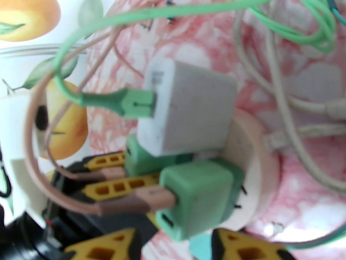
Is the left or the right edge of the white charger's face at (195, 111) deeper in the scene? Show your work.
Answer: Normal (right, down, forward): [0.51, 0.29, -0.81]
Result: right
